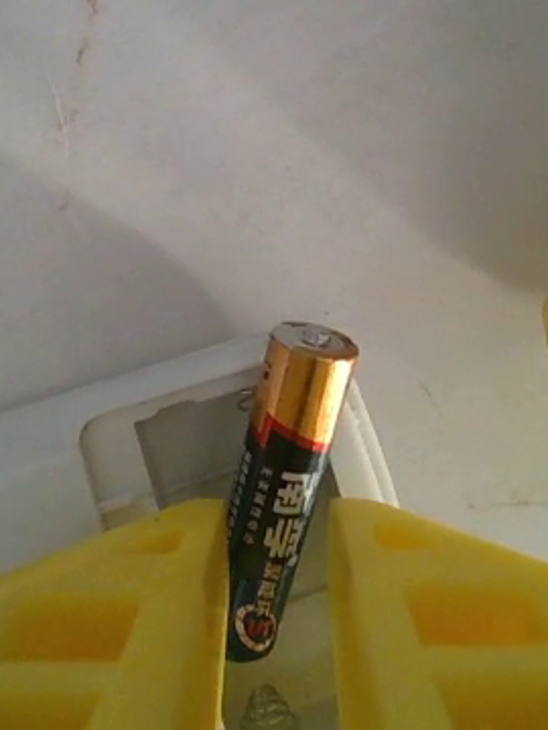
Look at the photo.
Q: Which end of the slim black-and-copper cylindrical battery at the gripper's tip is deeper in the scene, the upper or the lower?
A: The lower end
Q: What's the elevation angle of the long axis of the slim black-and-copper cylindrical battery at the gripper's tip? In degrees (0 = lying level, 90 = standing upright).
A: 18 deg
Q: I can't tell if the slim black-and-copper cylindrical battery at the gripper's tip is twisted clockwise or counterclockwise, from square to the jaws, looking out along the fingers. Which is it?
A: Clockwise
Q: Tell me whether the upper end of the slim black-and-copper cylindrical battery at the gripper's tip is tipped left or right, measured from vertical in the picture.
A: Right
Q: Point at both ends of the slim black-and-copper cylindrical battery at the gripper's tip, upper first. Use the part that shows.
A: [315, 324] and [240, 662]
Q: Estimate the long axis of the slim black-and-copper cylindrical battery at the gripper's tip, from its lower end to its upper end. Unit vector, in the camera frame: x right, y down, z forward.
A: (0.19, -0.91, -0.37)
